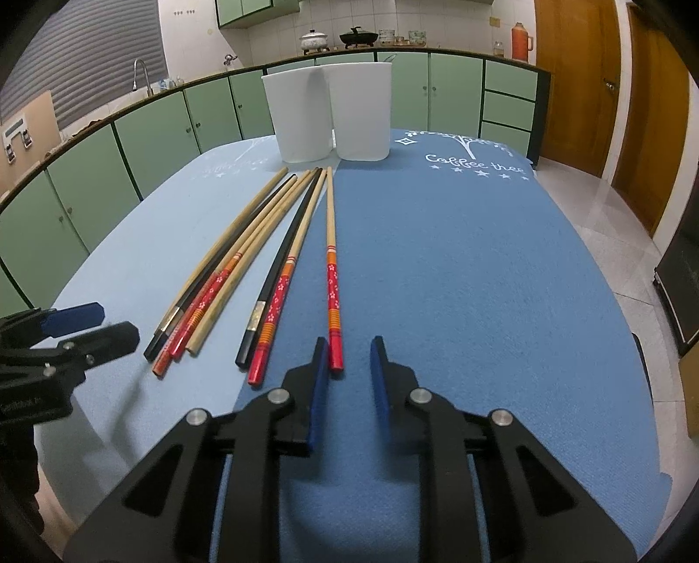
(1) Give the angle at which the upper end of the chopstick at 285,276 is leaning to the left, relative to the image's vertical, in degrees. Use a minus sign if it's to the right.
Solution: -19
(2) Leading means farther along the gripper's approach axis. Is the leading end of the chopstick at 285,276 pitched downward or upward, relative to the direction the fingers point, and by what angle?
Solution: up by 31 degrees
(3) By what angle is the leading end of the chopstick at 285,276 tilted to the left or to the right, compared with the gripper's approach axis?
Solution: right by 5 degrees
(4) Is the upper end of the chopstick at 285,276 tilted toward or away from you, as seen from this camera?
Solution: away
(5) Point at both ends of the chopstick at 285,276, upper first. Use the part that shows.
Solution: 326,170 and 253,385
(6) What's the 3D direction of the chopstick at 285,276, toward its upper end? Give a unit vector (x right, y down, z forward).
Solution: (0.08, -0.71, 0.70)
